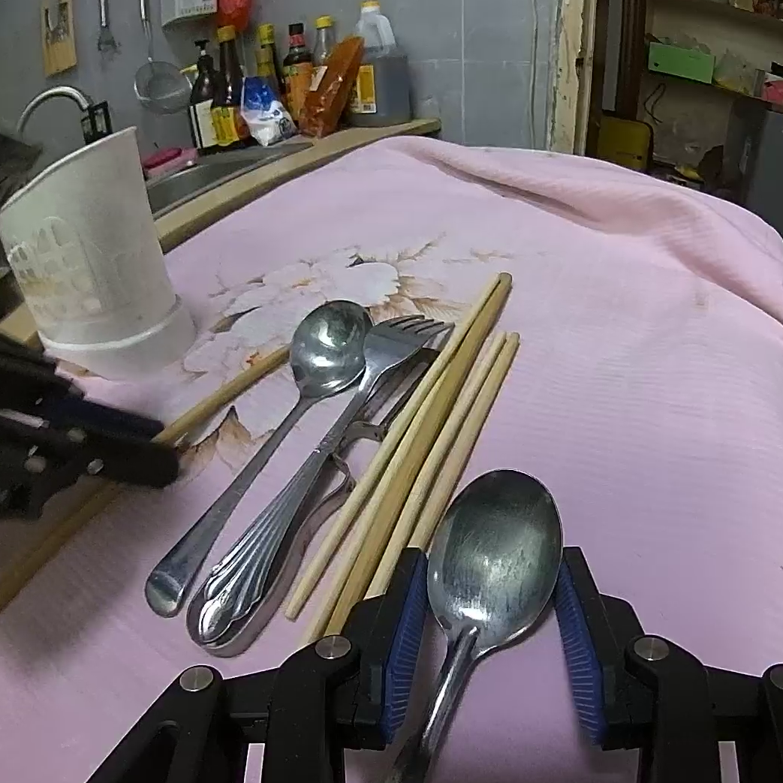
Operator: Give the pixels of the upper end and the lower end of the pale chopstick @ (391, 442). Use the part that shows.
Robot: (502, 270) and (289, 618)
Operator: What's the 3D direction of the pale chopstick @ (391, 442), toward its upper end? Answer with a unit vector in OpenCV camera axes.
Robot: [0.46, -0.66, 0.60]
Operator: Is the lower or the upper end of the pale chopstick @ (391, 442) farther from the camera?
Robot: upper
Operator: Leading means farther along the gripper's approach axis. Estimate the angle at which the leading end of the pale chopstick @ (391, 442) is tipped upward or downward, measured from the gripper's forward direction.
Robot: 36° up
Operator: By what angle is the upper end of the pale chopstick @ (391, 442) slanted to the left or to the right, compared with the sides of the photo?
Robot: 31° right
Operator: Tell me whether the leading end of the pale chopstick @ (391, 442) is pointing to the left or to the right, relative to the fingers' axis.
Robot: right
